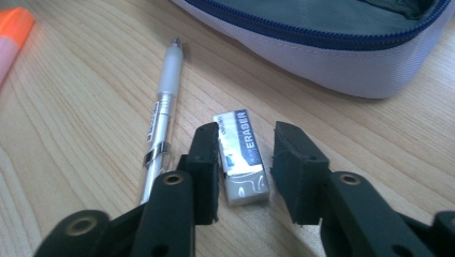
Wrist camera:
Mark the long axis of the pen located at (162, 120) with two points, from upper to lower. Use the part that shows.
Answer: (178, 38) and (147, 204)
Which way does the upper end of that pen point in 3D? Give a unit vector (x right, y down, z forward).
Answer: x=0.00, y=-0.84, z=0.54
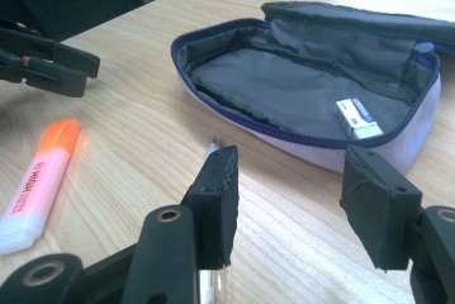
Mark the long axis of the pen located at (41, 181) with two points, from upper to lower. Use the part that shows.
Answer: (66, 117) and (12, 254)
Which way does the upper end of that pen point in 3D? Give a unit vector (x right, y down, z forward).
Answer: x=-0.17, y=-0.69, z=0.71
